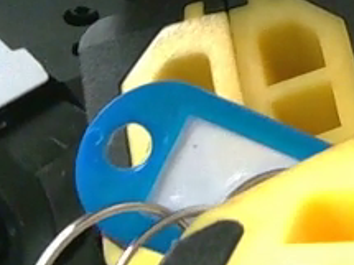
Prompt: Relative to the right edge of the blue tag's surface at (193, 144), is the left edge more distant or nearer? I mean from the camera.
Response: more distant

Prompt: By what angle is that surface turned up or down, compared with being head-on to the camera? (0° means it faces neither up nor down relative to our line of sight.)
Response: up by 1°

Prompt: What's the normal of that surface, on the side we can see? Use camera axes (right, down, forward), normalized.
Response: (-0.39, -0.03, -0.92)

